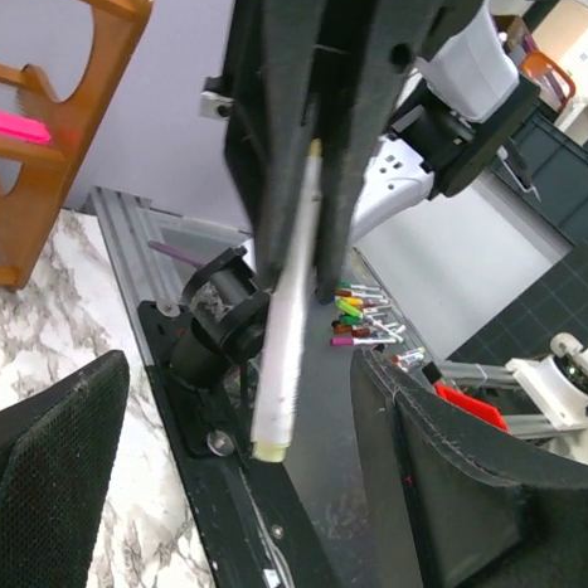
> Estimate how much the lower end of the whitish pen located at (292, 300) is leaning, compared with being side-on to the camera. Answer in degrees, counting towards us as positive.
-1
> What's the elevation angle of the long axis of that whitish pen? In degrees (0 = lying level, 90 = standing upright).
51 degrees
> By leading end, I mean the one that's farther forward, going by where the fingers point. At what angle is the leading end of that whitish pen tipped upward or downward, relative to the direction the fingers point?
41 degrees upward
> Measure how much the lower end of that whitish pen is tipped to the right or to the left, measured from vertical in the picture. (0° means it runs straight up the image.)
10 degrees to the left
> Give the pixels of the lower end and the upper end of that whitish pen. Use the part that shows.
(264, 461) and (319, 139)
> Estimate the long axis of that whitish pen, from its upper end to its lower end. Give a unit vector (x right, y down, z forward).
[-0.17, 0.99, 0.01]
